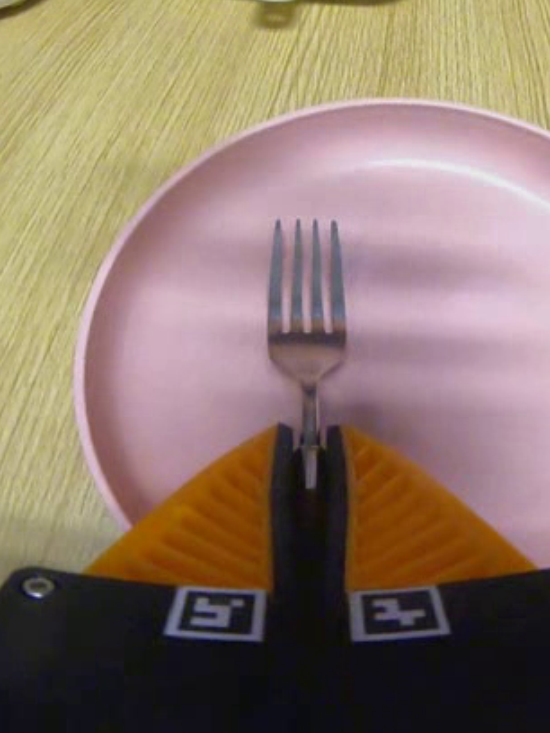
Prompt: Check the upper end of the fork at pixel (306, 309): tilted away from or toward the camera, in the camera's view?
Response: Away from the camera.

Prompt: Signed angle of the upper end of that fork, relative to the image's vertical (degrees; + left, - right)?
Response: 0

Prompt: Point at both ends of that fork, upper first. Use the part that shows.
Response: (306, 219) and (306, 399)

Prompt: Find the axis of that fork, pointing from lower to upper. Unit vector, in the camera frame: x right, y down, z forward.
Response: x=0.02, y=-0.95, z=0.32

